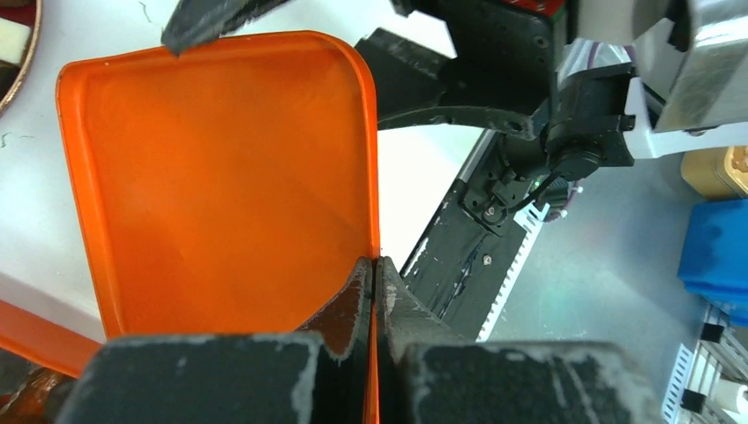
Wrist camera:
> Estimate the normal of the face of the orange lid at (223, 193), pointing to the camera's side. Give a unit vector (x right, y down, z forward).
(-0.33, 0.19, -0.93)
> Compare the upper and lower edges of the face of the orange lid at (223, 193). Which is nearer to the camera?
upper
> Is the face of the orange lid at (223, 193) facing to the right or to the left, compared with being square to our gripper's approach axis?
left
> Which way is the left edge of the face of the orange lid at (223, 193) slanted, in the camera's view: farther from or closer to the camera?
farther
